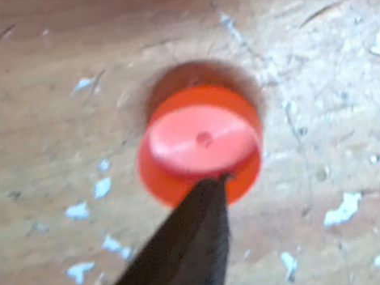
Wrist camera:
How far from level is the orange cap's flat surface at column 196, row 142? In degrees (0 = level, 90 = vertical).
5°

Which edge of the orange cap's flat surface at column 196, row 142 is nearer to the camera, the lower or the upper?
upper

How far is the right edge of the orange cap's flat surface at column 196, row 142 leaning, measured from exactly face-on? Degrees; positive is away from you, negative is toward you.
-8

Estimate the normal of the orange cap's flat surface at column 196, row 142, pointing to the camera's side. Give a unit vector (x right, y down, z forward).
[-0.11, 0.70, -0.70]

